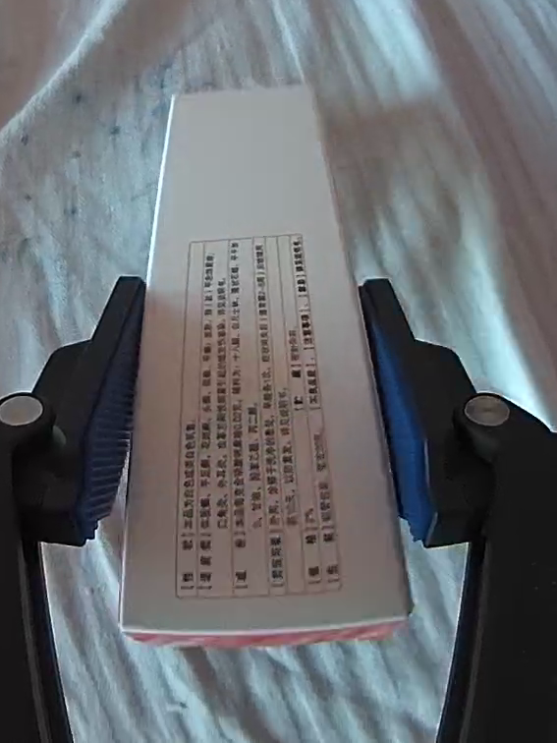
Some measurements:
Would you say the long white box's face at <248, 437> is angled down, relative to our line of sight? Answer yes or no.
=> no
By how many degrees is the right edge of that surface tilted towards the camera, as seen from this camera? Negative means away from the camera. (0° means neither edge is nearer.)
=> 2
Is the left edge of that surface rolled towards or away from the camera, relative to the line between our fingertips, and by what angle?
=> away from the camera by 2°
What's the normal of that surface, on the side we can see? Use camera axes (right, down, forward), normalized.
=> (0.00, -0.57, -0.82)
